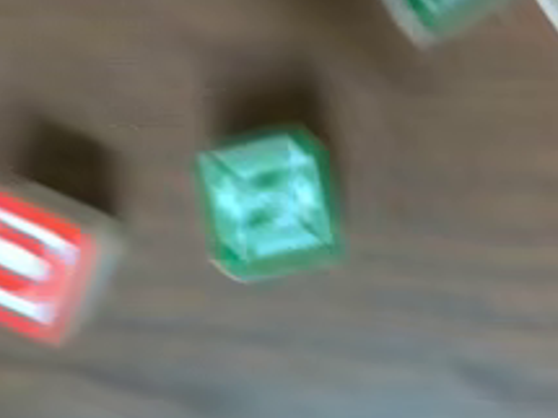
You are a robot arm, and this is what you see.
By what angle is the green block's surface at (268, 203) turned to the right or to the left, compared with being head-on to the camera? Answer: Left by 5 degrees
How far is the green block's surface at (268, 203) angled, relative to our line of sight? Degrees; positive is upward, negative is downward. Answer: -5
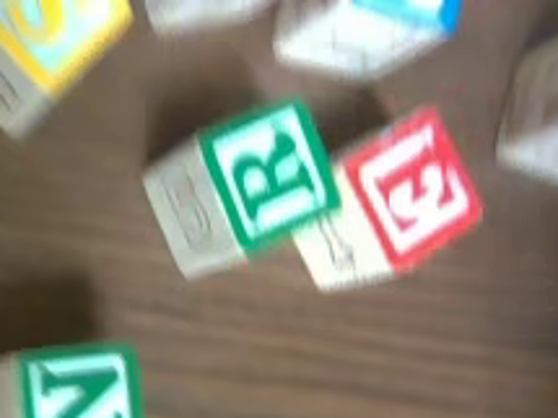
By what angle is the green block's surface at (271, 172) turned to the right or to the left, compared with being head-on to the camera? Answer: Right by 30 degrees
